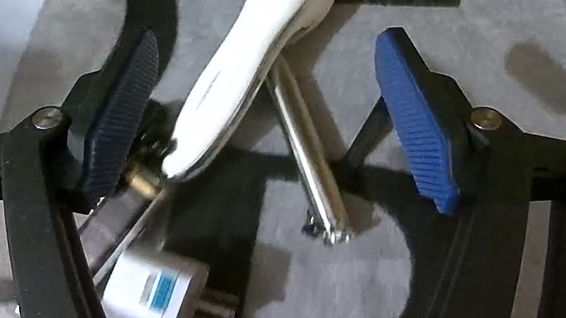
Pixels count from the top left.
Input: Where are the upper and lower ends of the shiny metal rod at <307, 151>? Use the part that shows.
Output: <275, 57> and <339, 243>
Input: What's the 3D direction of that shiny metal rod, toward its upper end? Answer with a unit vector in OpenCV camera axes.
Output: [-0.26, -0.90, 0.36]
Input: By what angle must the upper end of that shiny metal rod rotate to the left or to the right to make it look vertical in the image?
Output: Turn it 19° right
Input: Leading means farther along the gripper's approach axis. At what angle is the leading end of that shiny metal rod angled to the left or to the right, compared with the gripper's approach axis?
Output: 15° left
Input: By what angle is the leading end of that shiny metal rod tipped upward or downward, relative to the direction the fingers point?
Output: 22° up
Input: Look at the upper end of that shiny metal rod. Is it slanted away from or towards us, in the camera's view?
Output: Away
